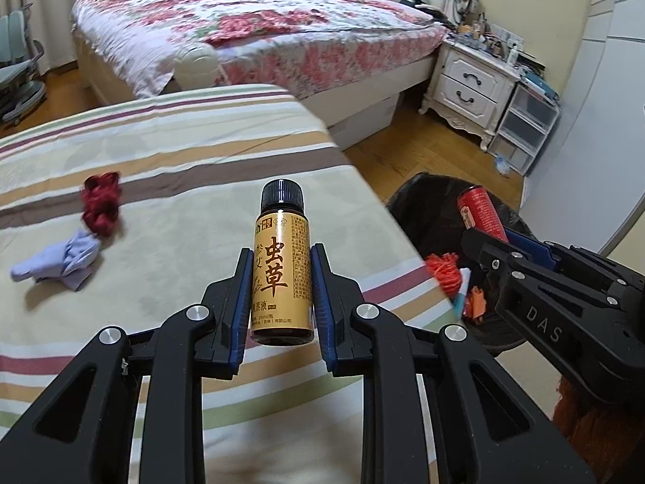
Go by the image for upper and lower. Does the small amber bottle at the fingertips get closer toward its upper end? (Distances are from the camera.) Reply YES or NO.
NO
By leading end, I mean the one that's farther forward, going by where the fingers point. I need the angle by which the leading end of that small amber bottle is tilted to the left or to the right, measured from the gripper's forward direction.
0 degrees
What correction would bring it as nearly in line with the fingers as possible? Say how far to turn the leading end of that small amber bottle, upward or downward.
turn it 35 degrees down
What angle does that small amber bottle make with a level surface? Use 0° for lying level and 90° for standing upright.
7 degrees
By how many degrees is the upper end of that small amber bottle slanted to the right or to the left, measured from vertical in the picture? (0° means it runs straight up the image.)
1 degree left
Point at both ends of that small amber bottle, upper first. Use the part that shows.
[280, 179] and [282, 345]
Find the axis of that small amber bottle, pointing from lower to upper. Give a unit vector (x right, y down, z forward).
x=-0.09, y=-0.88, z=0.47
